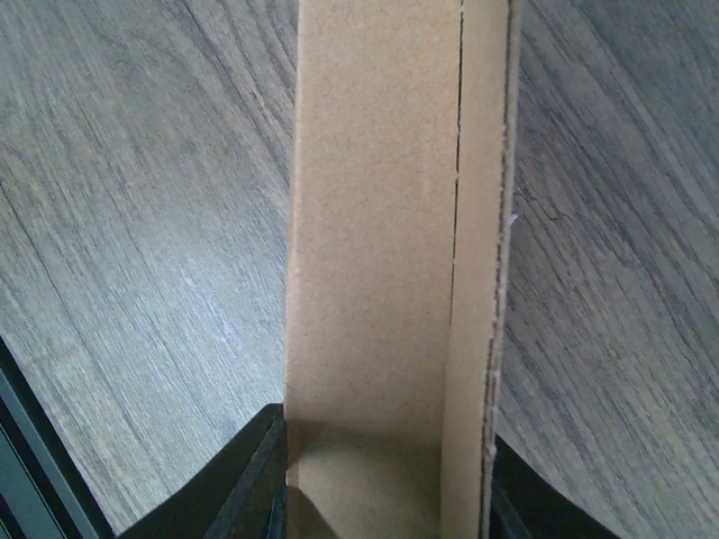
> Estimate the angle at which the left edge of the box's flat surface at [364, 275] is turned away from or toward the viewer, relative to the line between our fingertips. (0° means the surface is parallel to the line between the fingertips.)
3° away
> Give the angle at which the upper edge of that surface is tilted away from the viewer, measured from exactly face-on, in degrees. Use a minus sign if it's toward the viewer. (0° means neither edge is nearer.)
-6
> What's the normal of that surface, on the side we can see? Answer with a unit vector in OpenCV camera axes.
x=-0.06, y=0.09, z=-0.99
